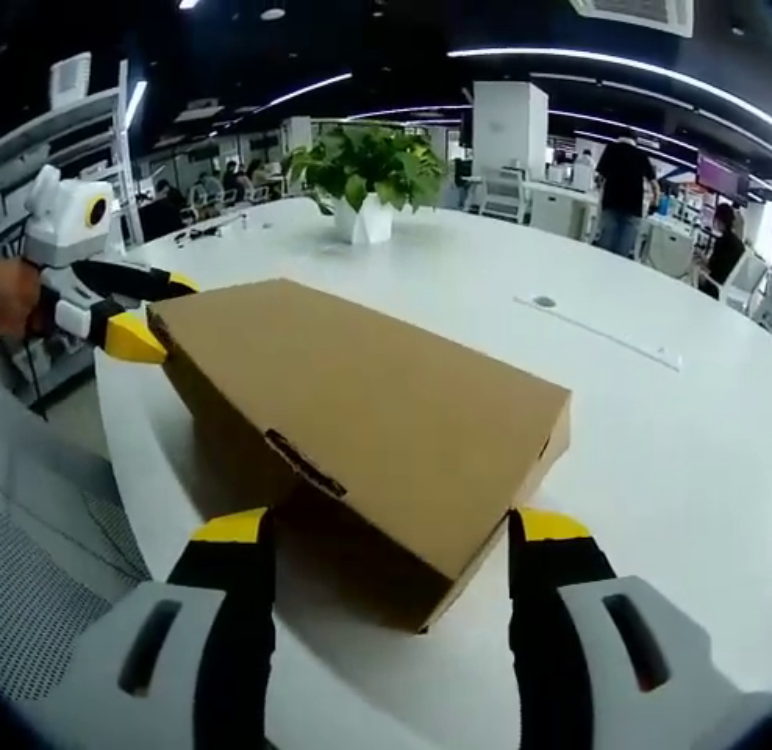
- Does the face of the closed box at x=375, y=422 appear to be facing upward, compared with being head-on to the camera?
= Yes.
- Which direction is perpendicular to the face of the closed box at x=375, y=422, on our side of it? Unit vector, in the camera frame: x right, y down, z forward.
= x=0.01, y=-0.81, z=-0.58
